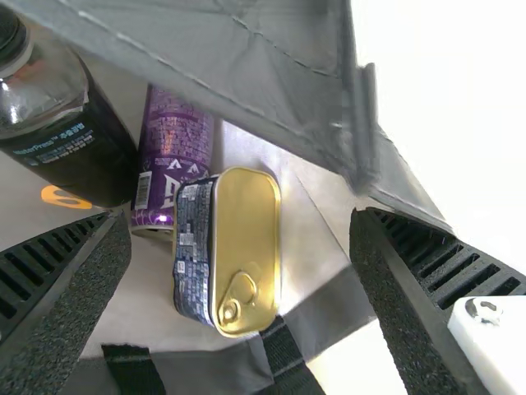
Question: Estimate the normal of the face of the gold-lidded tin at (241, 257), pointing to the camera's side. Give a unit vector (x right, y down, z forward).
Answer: x=0.75, y=-0.15, z=-0.64

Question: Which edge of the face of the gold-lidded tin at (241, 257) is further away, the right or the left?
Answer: right

